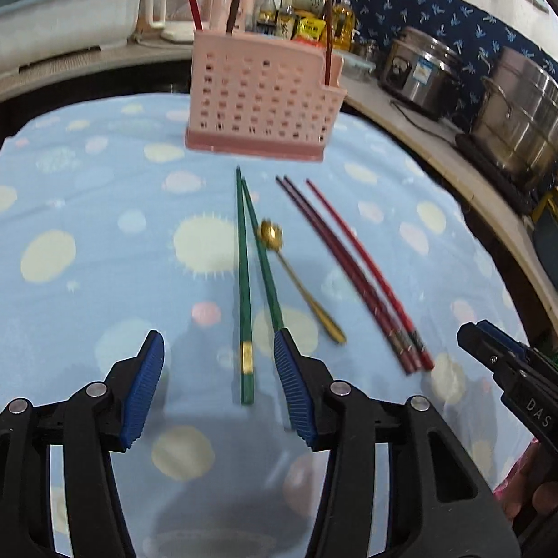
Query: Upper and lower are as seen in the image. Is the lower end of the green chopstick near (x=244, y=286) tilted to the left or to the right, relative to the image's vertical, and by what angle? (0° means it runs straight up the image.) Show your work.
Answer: Ends: lower (x=247, y=404); upper (x=237, y=167)
Result: 2 degrees right
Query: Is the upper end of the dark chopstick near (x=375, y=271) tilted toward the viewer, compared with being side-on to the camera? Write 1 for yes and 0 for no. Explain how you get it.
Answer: Ends: upper (x=306, y=180); lower (x=431, y=369)
Axis, lower to upper (right, down, forward): [-0.42, -0.80, 0.43]
Result: 0
